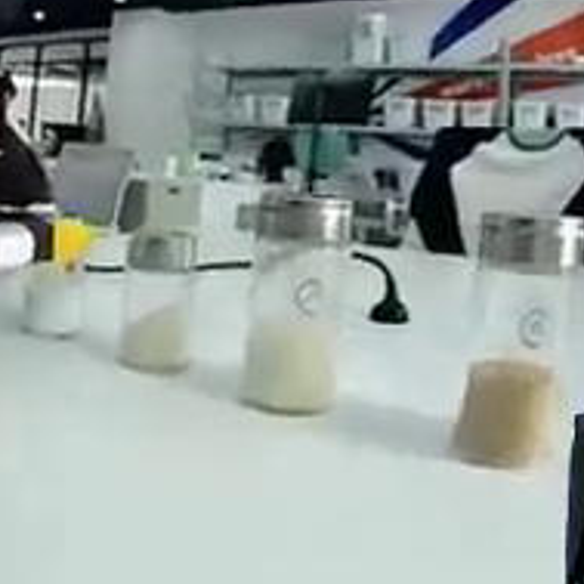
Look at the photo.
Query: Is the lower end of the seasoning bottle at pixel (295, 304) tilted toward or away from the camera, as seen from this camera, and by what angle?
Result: 13 degrees away from the camera
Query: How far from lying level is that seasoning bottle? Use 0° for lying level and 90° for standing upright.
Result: 89 degrees
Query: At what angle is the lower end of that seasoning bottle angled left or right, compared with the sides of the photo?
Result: 6 degrees left
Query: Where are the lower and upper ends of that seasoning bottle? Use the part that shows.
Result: (282, 413) and (305, 194)
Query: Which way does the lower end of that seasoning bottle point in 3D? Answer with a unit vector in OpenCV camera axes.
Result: [-0.09, 0.98, 0.20]
